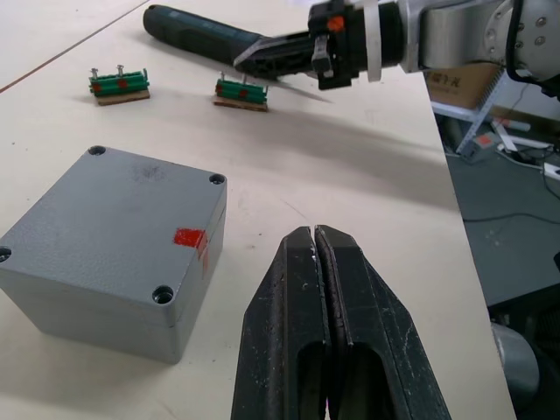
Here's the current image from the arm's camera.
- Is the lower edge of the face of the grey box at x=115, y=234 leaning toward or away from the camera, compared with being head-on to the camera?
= Toward the camera
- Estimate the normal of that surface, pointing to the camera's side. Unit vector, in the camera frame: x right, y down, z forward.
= (0.18, -0.69, -0.70)
